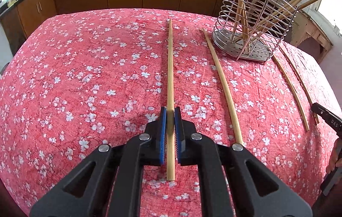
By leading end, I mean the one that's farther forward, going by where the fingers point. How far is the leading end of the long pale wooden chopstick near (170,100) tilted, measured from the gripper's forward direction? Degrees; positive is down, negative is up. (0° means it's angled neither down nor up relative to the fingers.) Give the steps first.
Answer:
Ends: upper (170,19); lower (170,180)
Axis, lower to upper (right, down, forward): (0.00, -0.90, 0.44)
Fingers: (-0.01, -0.48, 0.88)
Result: -36
